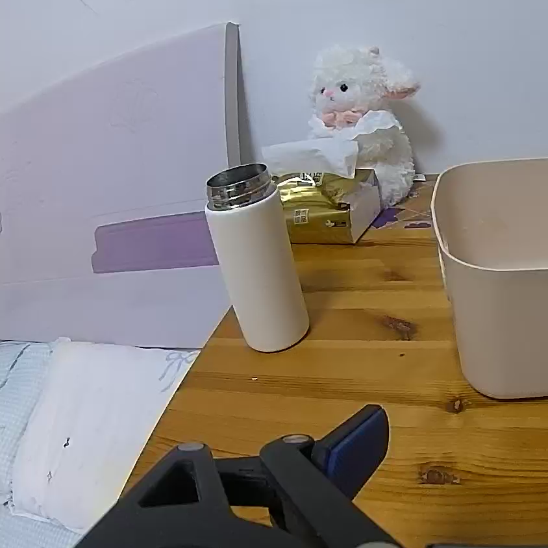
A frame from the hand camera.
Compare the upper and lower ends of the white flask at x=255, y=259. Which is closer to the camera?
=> the upper end
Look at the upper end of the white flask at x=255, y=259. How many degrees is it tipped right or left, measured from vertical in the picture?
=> left by 14°
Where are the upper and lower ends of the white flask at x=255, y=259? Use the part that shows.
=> x=236, y=167 and x=281, y=349
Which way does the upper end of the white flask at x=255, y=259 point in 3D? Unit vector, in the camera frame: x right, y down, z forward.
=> [-0.23, -0.86, -0.45]
